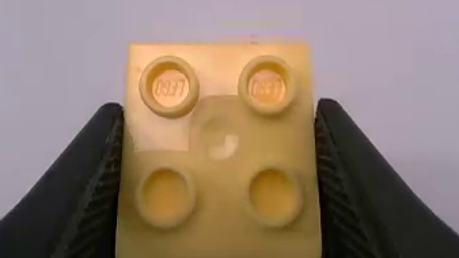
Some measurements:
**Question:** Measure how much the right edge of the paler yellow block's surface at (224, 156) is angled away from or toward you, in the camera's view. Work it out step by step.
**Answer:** Normal (right, down, forward): x=-0.01, y=-0.01, z=-1.00
Result: toward by 1 degree

